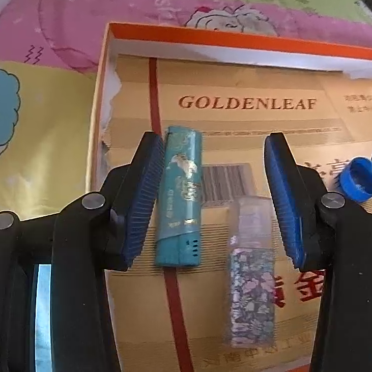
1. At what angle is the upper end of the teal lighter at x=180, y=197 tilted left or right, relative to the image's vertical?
right by 4°
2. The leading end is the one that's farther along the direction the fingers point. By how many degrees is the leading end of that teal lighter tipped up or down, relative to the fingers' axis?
up by 27°
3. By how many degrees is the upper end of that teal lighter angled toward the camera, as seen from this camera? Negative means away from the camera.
-24
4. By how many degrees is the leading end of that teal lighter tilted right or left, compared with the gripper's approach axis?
right by 1°
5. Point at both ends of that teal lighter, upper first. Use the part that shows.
x=185, y=126 and x=176, y=267
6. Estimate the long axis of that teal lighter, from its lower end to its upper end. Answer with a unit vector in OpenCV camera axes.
[0.06, -0.91, 0.42]
